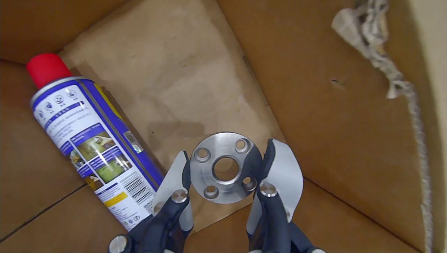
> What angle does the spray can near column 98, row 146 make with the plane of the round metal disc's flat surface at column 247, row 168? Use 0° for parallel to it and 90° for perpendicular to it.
0 degrees.
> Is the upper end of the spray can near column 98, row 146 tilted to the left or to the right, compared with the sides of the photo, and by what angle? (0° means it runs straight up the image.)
Left by 34 degrees.
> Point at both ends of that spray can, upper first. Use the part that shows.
column 39, row 55 and column 148, row 216
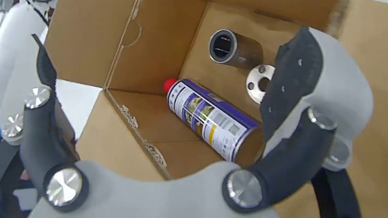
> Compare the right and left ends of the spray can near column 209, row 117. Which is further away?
Left.
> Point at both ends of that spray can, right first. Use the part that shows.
column 260, row 156 and column 165, row 83
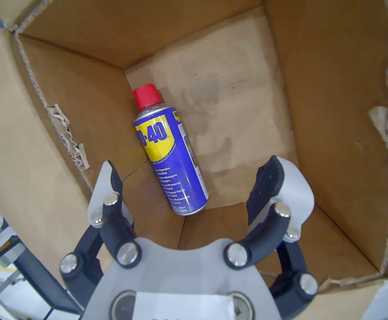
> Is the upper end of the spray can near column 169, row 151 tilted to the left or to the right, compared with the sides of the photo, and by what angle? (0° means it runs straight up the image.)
Left by 23 degrees.
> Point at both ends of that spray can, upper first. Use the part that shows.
column 142, row 86 and column 195, row 213
